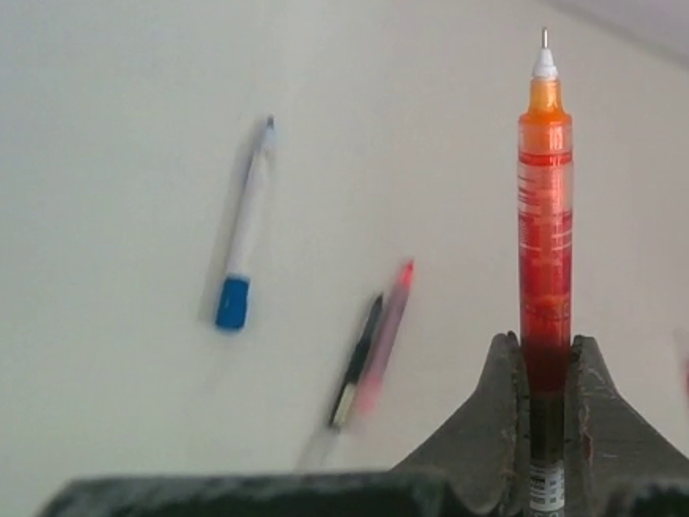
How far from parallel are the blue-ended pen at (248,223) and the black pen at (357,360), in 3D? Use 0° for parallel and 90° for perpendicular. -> 14°.
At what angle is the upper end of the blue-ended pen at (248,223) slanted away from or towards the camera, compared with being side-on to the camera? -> Away by 33°.
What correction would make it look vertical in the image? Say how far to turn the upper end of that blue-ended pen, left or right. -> Turn it left by 11°.
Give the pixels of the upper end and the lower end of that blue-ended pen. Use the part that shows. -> (269,117) and (226,330)
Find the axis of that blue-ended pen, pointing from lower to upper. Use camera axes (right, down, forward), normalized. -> [0.09, -0.85, 0.51]
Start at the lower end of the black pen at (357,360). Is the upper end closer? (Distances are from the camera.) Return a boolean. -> False
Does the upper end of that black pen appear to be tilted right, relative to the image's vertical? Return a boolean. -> True
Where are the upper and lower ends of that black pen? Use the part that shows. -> (381,294) and (333,429)
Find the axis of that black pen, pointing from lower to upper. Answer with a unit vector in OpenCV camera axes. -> [0.31, -0.77, 0.56]
